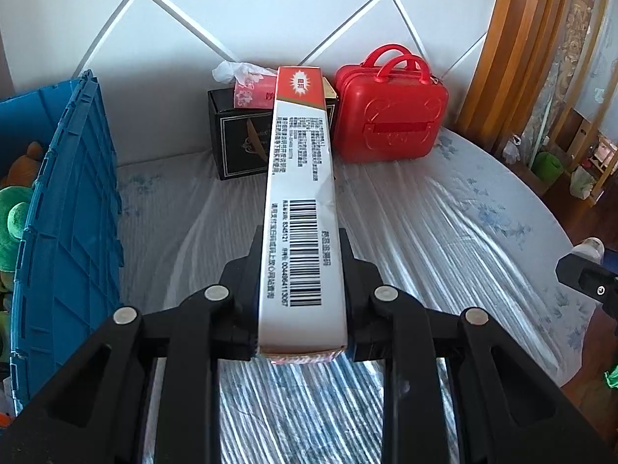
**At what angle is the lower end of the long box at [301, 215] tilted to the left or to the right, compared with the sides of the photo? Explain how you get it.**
Ends: lower [302, 362]; upper [300, 66]
Result: 0 deg.

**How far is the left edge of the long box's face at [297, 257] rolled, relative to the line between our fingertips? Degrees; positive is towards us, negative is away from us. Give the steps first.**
Normal (right, down, forward): [0.02, -0.51, -0.86]
Line between the fingertips: [1.00, 0.00, 0.05]
Result: -2

